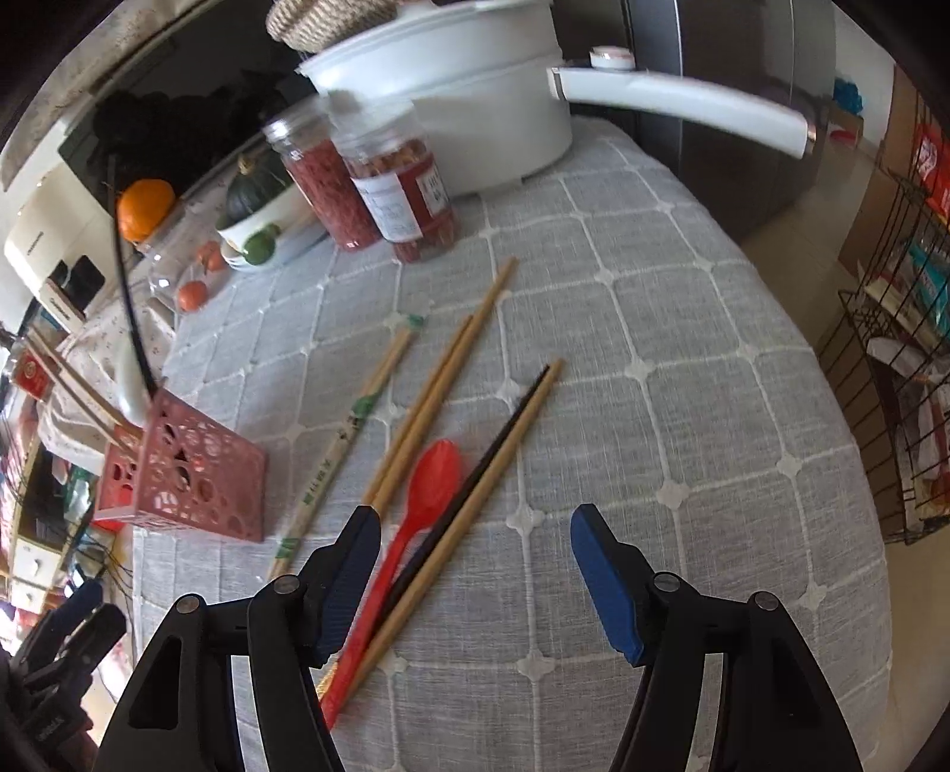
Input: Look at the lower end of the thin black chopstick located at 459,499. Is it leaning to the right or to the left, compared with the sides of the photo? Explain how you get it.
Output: Ends: lower 368,630; upper 548,365
Result: Left.
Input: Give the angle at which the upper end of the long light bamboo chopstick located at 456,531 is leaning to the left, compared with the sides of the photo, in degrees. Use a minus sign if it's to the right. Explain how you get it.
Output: Ends: upper 562,360; lower 343,695
Result: -33
